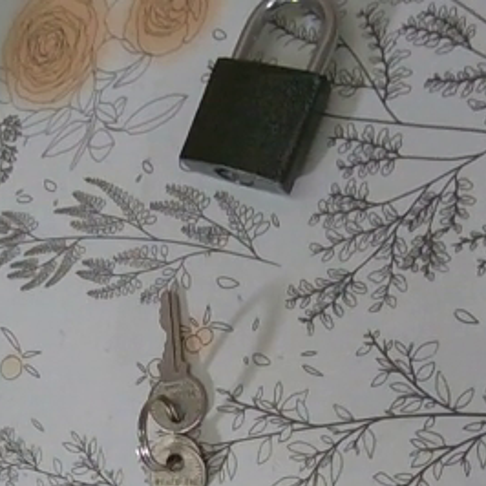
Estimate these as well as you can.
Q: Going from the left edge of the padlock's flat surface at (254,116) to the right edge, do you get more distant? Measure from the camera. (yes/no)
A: No.
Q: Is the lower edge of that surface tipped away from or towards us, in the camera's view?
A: Towards.
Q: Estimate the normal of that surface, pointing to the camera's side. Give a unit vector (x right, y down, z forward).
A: [-0.37, -0.28, -0.88]
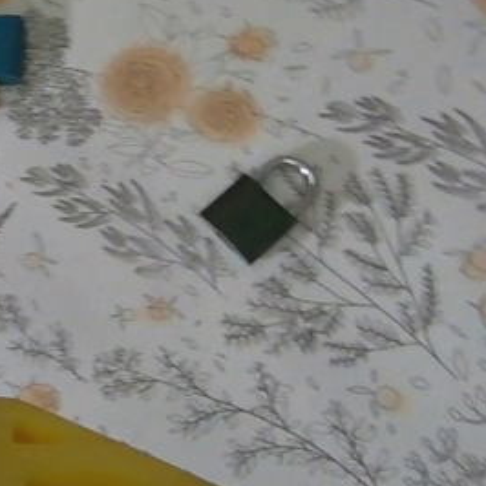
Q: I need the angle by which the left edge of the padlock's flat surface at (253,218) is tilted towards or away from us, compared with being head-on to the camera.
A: 3° towards.
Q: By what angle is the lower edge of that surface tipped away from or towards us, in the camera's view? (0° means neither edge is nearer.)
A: 13° towards.
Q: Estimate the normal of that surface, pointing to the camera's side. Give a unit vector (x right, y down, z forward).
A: [0.03, -0.18, -0.98]
